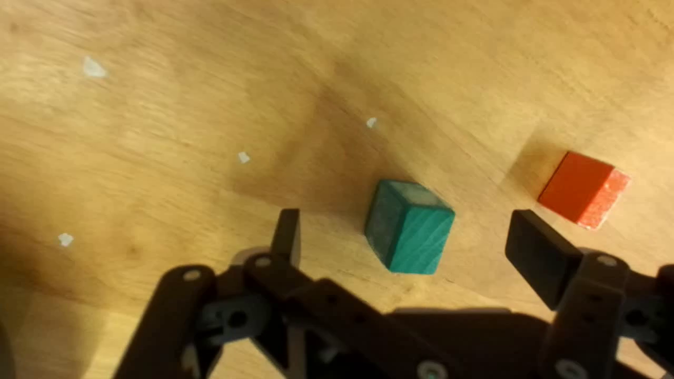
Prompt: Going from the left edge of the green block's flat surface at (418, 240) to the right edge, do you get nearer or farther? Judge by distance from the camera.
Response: Farther.

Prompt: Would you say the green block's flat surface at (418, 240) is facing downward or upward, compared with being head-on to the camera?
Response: Down.

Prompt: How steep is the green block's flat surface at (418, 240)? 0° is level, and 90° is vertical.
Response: 4°.

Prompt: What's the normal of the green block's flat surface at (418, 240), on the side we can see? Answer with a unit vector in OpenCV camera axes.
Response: x=0.19, y=0.34, z=-0.92

